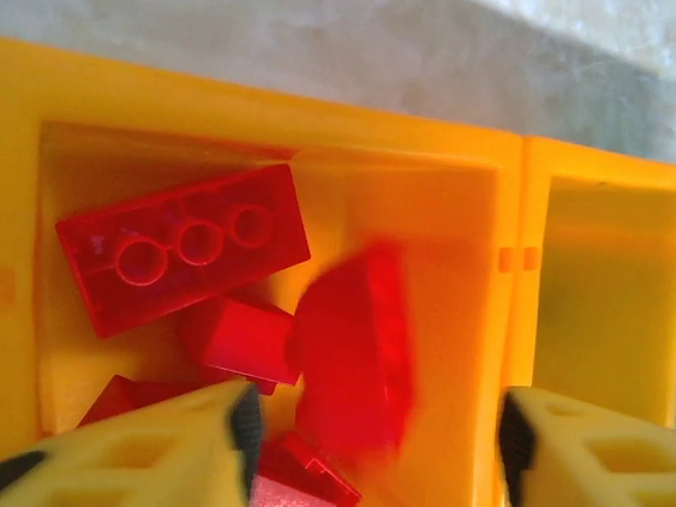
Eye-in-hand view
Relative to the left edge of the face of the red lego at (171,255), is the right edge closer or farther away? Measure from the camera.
Farther away
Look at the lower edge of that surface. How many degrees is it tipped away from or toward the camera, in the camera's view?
8° away from the camera
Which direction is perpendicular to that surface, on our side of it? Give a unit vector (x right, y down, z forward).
x=0.53, y=0.13, z=-0.84
